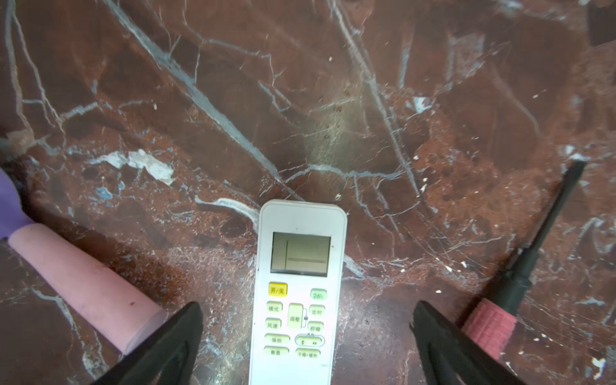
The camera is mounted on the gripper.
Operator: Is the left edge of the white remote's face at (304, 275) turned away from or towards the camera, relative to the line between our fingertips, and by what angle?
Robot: 1° away
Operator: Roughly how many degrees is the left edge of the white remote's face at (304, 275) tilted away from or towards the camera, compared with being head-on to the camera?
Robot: 1° away
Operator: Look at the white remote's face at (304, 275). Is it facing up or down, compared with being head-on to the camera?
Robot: Down
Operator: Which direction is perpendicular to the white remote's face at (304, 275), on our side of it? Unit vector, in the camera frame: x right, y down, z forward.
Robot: (-0.01, 0.11, -0.99)
